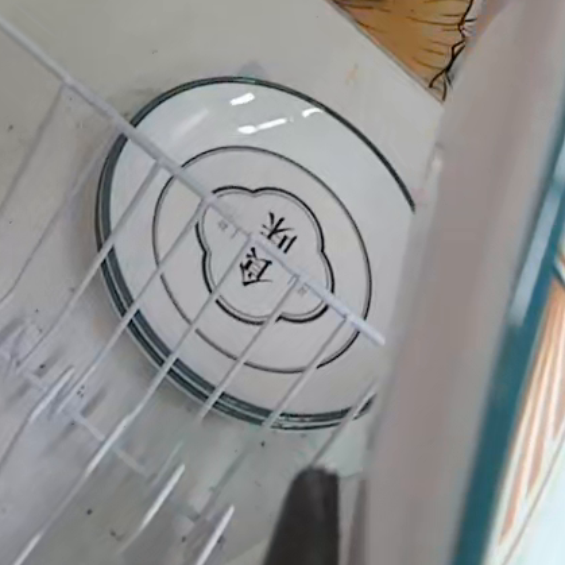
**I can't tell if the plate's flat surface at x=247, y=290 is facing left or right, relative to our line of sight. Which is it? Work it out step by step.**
Normal (right, down, forward): (0.39, -0.47, -0.79)
Result: right

